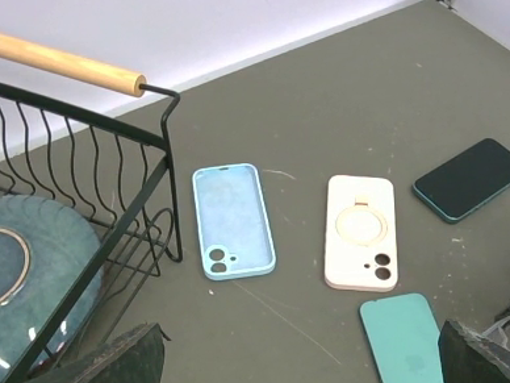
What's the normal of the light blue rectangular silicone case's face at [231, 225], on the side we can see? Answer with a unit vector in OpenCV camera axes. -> [-0.03, -0.66, -0.75]
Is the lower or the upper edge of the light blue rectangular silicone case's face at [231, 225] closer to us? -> the lower edge
